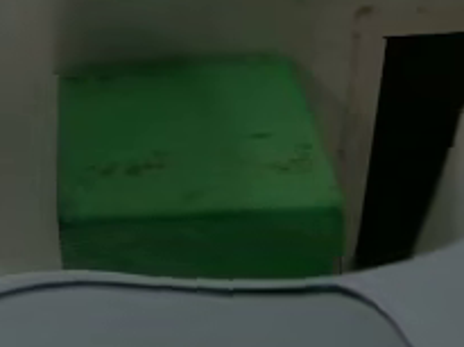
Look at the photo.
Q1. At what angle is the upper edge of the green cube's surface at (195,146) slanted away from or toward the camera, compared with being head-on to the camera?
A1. 50° away

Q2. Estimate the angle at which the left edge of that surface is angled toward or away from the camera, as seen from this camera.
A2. 2° toward

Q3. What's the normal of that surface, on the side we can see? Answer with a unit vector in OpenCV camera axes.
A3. x=0.05, y=-0.75, z=-0.66

